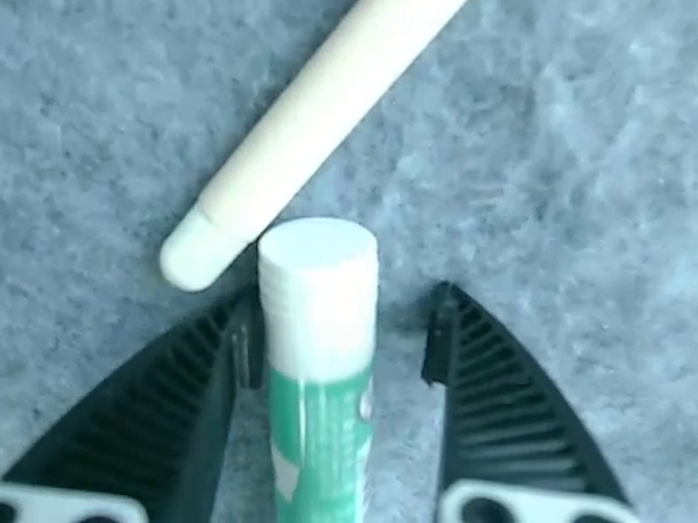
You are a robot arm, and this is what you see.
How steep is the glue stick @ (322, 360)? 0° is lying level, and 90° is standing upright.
2°

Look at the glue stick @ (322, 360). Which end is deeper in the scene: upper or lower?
lower

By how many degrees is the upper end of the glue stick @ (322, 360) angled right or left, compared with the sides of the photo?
1° right

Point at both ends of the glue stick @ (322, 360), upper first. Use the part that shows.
(324, 218) and (319, 522)

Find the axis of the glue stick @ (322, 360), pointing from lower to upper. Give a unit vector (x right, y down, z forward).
[0.03, -0.90, -0.44]

